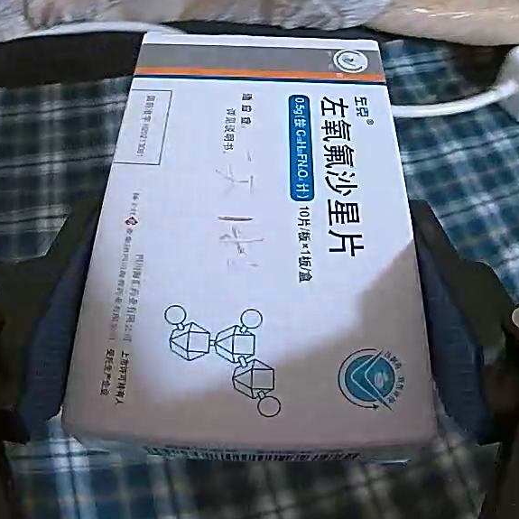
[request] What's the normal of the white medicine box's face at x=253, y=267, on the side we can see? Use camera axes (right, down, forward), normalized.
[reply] [0.03, -0.42, -0.91]
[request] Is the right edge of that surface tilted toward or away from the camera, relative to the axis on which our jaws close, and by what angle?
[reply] 0 degrees
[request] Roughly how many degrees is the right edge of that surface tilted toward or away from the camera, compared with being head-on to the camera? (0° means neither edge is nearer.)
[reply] away from the camera by 1 degree
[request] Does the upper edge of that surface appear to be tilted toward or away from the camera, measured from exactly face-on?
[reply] away from the camera
